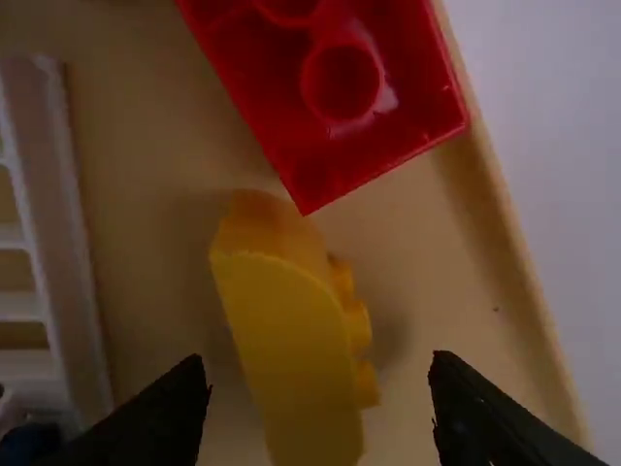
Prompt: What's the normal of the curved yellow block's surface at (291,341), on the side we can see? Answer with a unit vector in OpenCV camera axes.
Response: (0.06, 0.42, -0.91)

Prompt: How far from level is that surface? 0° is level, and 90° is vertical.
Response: 4°

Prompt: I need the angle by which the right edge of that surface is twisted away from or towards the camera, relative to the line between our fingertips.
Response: 5° away

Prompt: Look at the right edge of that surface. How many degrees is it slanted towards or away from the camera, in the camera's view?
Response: 2° away

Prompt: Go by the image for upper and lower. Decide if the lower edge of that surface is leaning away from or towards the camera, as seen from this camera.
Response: Away

